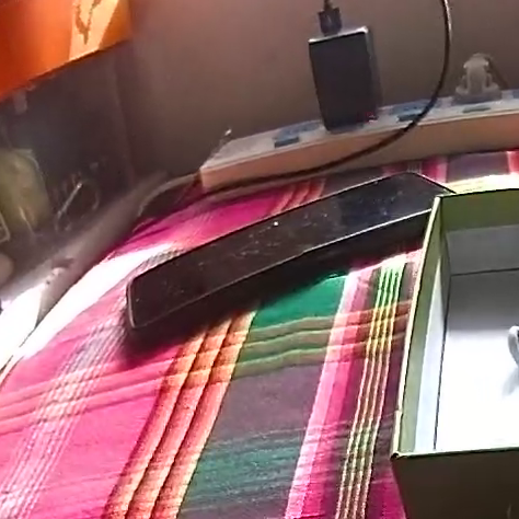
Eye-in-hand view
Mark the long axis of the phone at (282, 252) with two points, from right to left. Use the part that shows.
(451, 193) and (120, 327)
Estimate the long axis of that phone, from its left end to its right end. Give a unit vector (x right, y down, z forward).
[0.93, -0.36, 0.11]
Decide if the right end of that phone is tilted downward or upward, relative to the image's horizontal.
Upward
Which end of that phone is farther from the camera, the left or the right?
The right end
